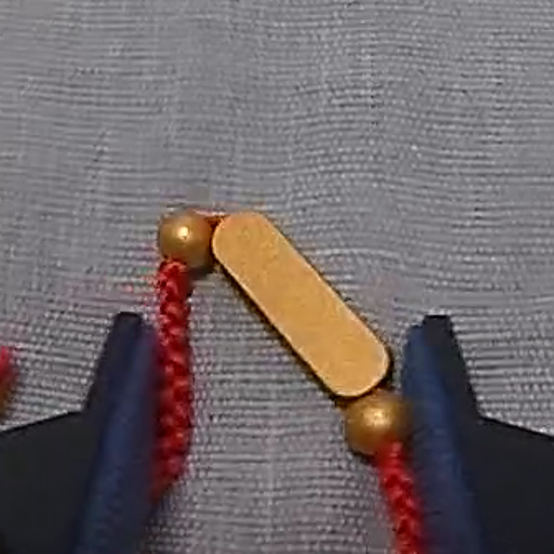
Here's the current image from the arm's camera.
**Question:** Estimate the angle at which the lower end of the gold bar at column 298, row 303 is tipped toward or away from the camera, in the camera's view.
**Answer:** 17° toward

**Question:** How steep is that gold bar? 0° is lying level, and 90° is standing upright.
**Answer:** 0°

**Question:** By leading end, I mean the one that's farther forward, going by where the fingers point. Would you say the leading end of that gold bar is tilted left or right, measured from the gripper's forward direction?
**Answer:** Left

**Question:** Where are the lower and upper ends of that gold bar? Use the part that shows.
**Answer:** column 373, row 390 and column 225, row 215

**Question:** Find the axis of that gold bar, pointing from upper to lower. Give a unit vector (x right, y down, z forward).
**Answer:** [0.61, 0.73, -0.32]

